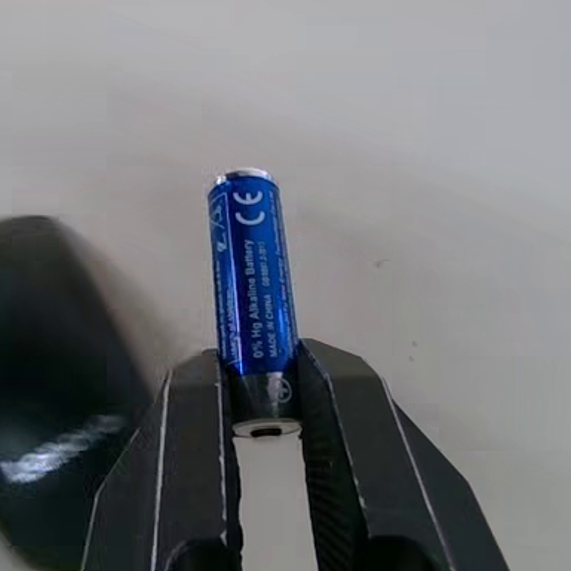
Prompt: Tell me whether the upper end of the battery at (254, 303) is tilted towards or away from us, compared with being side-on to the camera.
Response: away

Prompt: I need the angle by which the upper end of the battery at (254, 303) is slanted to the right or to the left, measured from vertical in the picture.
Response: left by 4°

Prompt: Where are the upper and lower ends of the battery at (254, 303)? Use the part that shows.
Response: (243, 168) and (264, 436)

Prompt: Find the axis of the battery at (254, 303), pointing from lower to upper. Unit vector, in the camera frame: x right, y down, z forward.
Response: x=-0.09, y=-0.87, z=0.48

